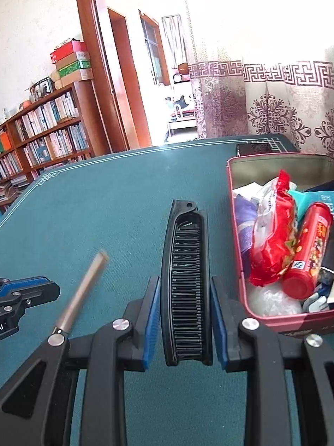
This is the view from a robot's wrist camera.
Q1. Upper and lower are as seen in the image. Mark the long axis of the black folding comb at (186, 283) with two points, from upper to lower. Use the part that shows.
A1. (187, 200) and (184, 366)

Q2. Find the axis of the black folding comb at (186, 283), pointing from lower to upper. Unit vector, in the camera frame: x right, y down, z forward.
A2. (0.06, -0.83, 0.56)

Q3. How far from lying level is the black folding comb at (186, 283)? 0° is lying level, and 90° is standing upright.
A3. 15°

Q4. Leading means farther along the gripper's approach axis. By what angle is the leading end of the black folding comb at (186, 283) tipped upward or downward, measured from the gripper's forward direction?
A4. 43° up

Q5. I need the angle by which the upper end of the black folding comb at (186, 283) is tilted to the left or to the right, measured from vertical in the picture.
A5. 1° right

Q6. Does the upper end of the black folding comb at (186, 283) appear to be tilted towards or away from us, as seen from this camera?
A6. away

